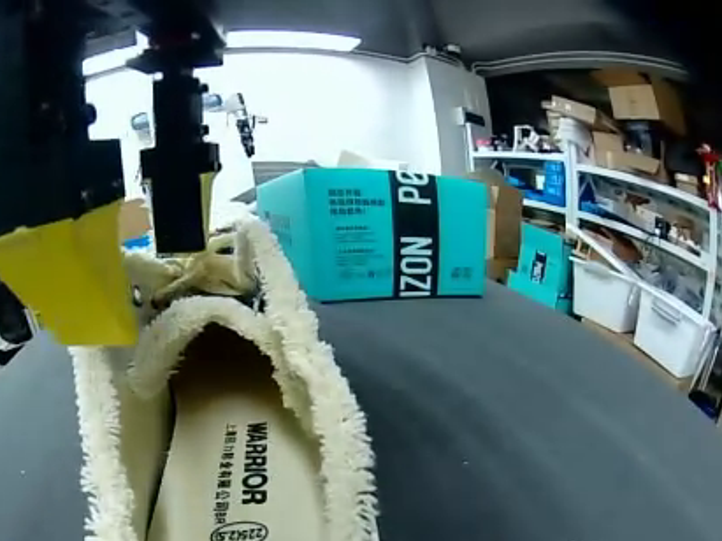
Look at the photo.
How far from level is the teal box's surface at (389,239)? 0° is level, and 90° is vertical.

90°

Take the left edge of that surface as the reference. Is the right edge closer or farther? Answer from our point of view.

farther

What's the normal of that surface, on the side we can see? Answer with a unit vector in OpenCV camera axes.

[0.38, 0.18, -0.91]

